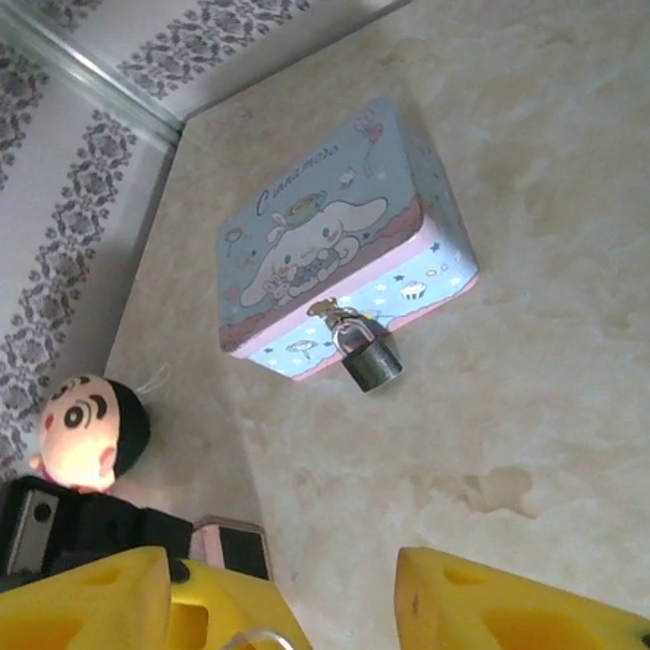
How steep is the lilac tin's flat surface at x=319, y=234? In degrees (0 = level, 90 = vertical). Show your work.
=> Normal (right, down, forward): x=-0.64, y=-0.36, z=-0.68
Up: x=-0.64, y=-0.37, z=-0.67
Result: 1°
